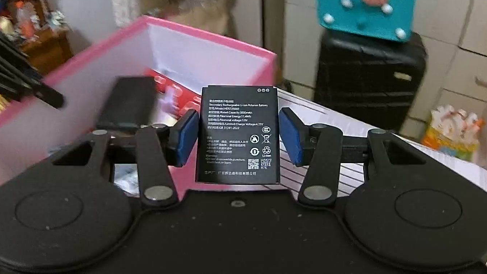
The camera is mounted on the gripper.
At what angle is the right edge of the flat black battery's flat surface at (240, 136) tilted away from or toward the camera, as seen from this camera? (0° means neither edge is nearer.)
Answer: 2° toward the camera.
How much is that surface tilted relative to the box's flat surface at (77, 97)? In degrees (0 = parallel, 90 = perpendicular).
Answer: 77°.
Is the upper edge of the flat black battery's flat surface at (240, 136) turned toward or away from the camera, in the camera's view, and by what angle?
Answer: 14° away from the camera.
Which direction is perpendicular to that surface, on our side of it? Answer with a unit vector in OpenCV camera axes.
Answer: x=-0.02, y=-0.24, z=-0.97
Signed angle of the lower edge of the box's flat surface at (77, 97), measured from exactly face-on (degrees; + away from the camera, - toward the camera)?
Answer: 23
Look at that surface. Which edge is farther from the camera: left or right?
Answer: The right edge.
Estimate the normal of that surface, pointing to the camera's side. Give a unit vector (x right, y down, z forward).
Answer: x=0.86, y=0.37, z=-0.35
